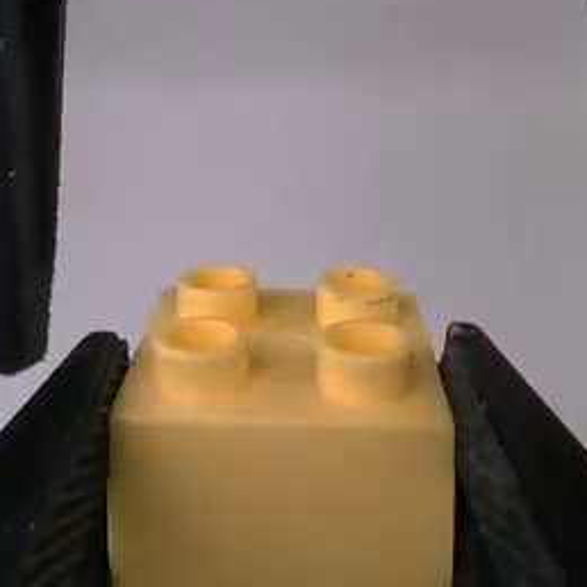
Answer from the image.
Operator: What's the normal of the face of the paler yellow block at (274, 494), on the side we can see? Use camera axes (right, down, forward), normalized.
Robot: (-0.02, 0.37, -0.93)
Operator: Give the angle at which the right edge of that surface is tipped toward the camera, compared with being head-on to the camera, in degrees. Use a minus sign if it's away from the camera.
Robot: 2
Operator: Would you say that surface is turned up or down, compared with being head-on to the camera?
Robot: down
